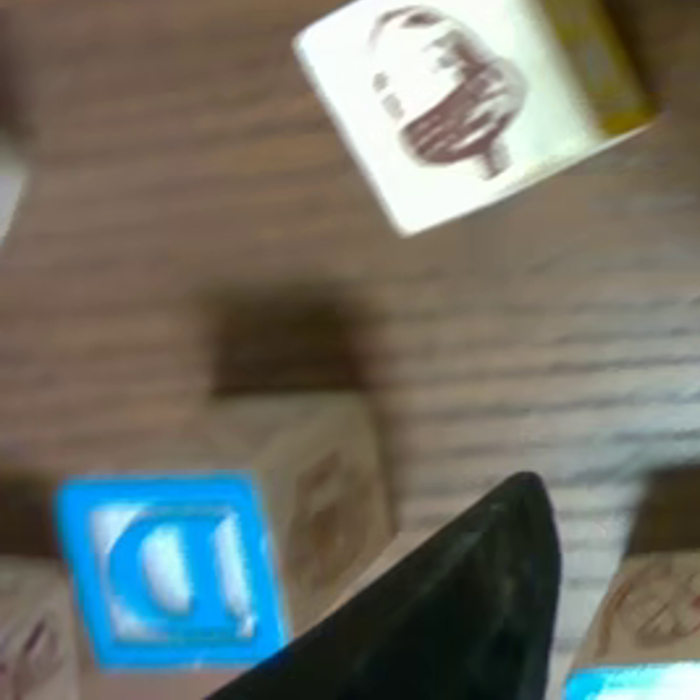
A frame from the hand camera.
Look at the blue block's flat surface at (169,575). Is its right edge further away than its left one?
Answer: no
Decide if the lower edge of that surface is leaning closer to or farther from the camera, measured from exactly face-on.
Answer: farther
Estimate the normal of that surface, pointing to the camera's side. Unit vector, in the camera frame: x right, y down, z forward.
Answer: (-0.51, 0.30, -0.80)
